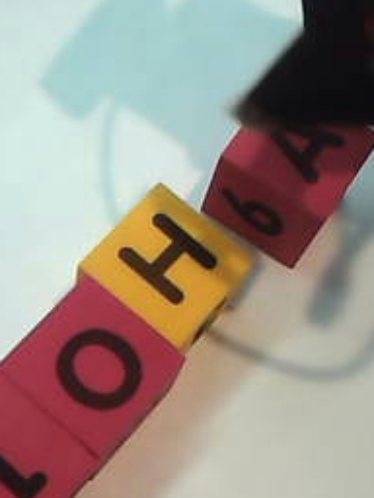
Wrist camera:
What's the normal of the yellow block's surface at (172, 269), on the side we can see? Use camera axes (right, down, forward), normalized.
(0.16, -0.40, -0.90)
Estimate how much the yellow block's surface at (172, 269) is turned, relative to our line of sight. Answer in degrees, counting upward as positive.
22
